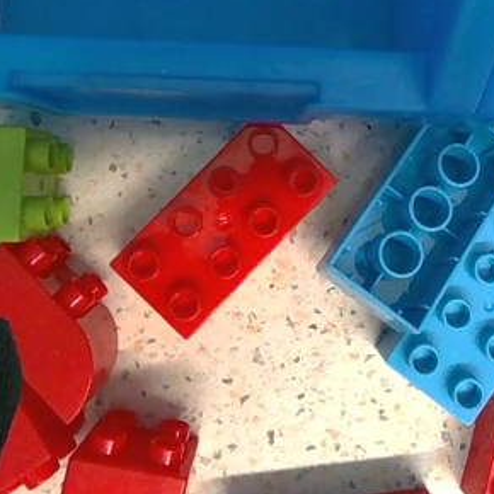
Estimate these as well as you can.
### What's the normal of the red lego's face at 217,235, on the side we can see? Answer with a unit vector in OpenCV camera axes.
x=-0.04, y=0.06, z=-1.00

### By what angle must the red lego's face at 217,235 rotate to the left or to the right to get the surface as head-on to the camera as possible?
turn it 5 degrees to the right

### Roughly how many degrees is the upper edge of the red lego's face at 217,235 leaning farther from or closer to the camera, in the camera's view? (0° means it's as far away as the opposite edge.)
2 degrees closer to the camera

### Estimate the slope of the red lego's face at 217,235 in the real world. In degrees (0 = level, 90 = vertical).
2 degrees

